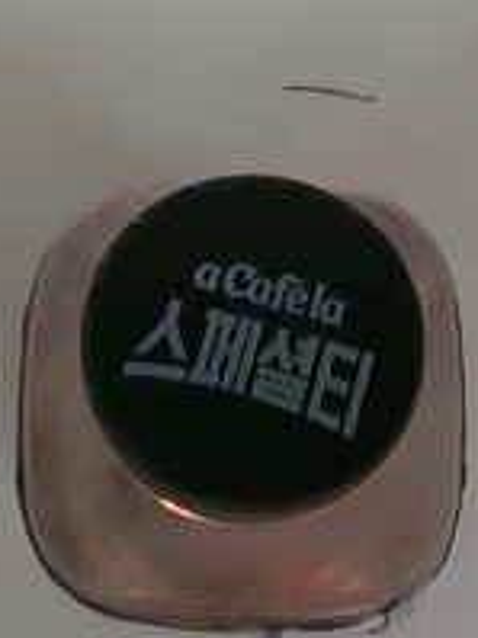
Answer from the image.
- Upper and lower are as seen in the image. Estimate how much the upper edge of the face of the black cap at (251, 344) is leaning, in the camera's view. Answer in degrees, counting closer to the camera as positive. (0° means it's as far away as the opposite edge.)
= -12
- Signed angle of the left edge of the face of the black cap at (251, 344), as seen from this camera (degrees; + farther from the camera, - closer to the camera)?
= -6
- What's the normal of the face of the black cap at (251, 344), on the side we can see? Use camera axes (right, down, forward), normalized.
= x=0.09, y=-0.23, z=-0.97
